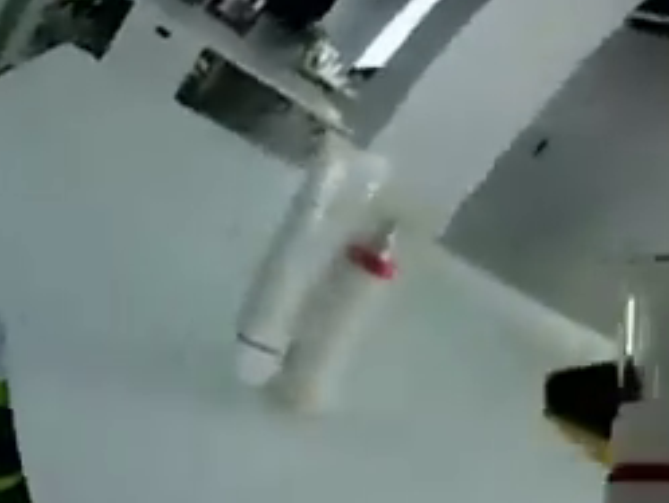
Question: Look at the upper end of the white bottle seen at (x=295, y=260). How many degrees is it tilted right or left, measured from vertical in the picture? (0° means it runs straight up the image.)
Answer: 27° right.

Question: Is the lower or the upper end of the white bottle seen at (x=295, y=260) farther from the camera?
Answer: Lower.

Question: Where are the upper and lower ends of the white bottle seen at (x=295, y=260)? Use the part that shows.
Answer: (x=360, y=145) and (x=242, y=381)

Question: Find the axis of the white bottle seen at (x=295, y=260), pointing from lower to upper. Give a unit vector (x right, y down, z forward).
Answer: (0.48, -0.85, -0.24)

